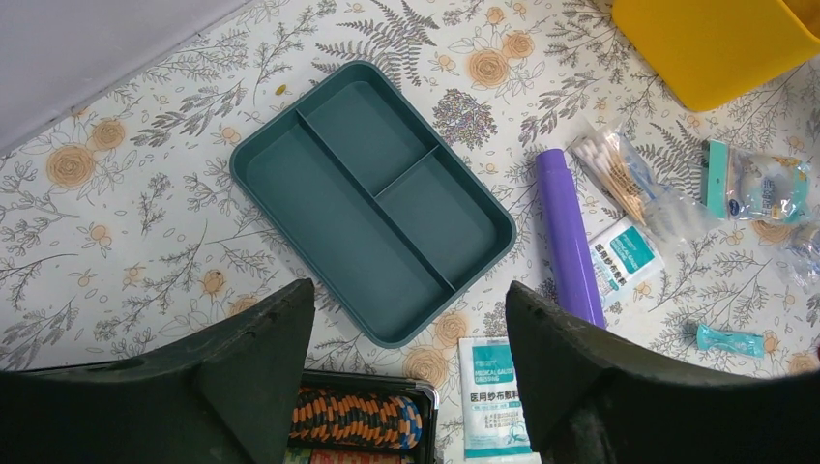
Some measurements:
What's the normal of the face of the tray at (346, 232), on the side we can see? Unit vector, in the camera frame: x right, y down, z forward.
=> x=0.07, y=-0.15, z=-0.99
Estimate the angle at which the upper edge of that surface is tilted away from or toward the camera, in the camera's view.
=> Away by 9 deg.
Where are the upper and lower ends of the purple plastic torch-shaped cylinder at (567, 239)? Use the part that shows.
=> (548, 150) and (585, 330)
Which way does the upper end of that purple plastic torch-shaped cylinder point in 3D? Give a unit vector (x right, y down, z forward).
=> x=-0.14, y=-0.97, z=0.19
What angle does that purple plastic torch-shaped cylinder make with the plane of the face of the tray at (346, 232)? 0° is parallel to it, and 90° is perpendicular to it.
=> 3 deg.
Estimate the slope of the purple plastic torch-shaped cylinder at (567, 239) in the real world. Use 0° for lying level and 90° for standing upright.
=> 2 deg.
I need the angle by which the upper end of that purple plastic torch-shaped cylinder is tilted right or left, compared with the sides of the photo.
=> Left by 12 deg.
